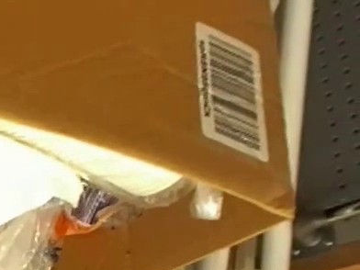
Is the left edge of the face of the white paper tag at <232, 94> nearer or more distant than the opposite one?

Nearer.

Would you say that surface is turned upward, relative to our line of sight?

Yep.

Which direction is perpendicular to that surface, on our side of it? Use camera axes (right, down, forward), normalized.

[0.73, -0.43, -0.53]

